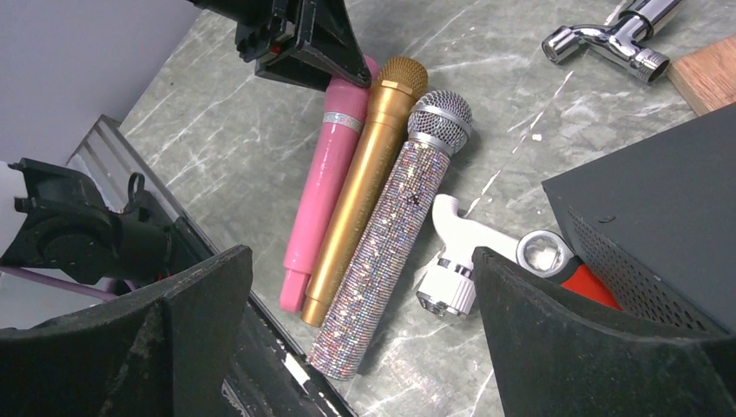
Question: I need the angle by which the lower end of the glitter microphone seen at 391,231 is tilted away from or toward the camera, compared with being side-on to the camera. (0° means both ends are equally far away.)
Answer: 0°

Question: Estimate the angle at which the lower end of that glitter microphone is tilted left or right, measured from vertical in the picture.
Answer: 24° left

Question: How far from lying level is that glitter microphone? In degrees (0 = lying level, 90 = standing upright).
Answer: 3°

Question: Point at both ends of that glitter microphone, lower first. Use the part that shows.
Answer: 326,375 and 453,92

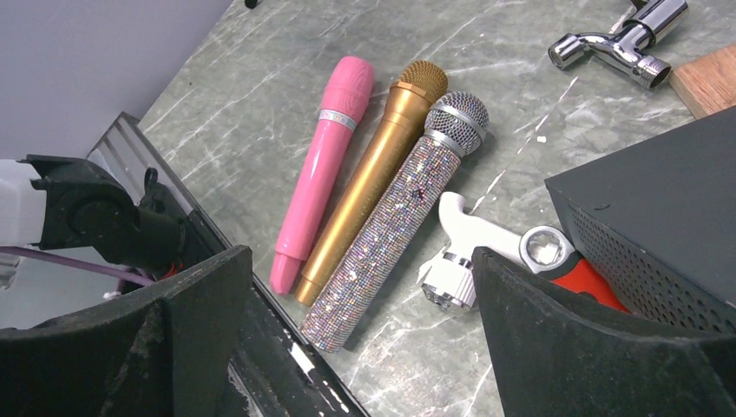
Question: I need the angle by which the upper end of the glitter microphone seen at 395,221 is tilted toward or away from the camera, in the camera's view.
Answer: 1° away

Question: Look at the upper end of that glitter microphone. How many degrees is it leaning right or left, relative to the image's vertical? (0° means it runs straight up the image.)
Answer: 32° right

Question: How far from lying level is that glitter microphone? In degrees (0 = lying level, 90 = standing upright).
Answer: 2°

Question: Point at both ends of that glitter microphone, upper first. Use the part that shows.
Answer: 473,95 and 316,346

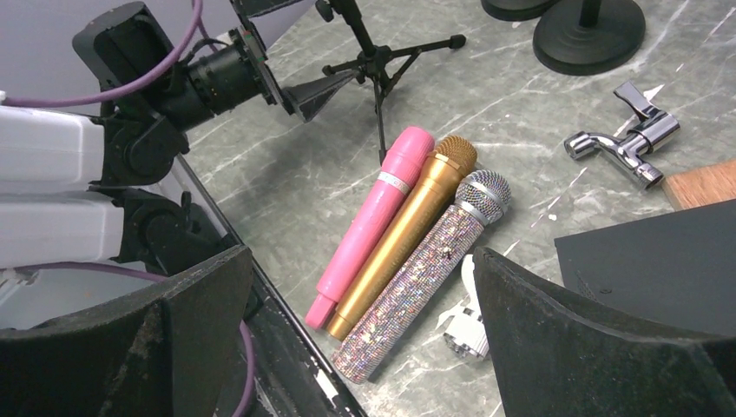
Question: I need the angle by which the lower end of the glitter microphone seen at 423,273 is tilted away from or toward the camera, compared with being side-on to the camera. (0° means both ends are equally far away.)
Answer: 0°

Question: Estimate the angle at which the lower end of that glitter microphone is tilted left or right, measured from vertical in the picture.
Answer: 38° left

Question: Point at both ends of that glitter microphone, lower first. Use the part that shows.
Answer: 344,375 and 499,175

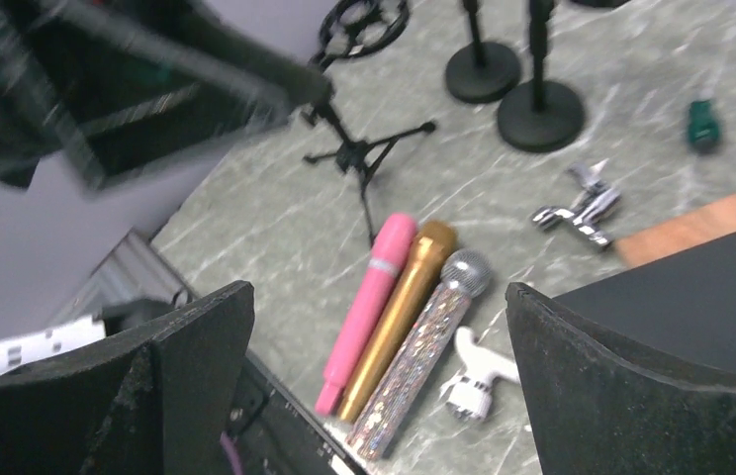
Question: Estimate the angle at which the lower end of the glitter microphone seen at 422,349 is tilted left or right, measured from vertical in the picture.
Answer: 30° left

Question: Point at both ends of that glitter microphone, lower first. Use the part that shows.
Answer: 359,455 and 478,252

